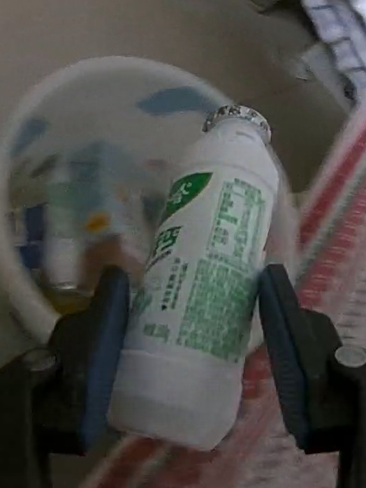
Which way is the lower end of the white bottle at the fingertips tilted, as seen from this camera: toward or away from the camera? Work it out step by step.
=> Ends: lower (163, 441); upper (240, 106)
Axis, upper to lower (right, down, forward): (-0.23, 0.89, -0.39)
Result: toward
